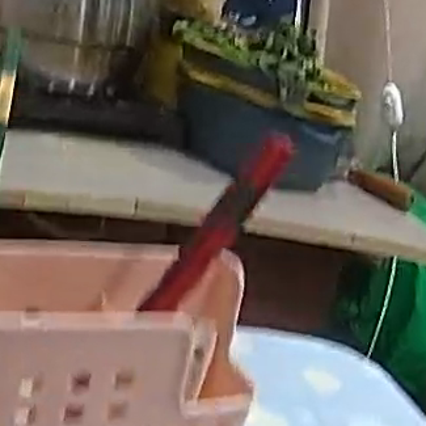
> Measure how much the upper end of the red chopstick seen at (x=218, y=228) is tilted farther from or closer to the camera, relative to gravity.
1 degree farther
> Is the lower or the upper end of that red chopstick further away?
lower
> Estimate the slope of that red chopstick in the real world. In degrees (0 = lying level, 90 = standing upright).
66 degrees
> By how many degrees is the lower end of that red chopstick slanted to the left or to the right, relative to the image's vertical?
38 degrees left
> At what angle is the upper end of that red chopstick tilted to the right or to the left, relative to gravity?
24 degrees right
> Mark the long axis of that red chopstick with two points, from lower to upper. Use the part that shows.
(x=147, y=318) and (x=286, y=137)
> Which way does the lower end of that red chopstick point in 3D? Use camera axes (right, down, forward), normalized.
x=-0.61, y=0.75, z=0.26
